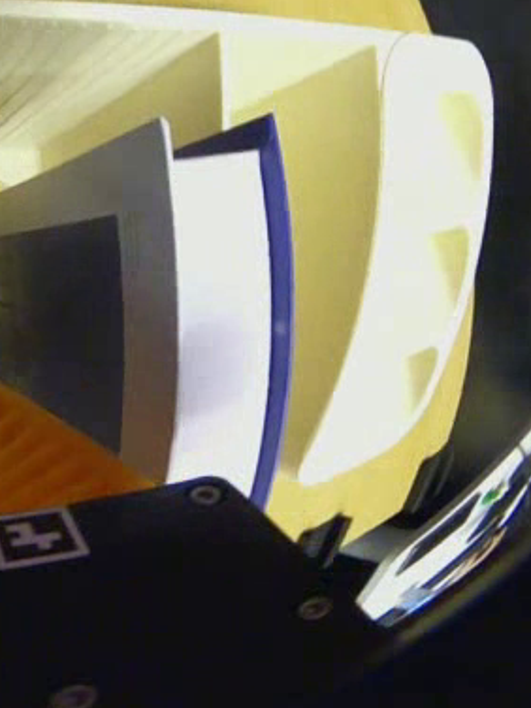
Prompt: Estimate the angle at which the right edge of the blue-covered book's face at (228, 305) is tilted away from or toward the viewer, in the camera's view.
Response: 33° away.

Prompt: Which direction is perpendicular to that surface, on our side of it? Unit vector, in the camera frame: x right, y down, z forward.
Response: [0.59, 0.17, -0.79]

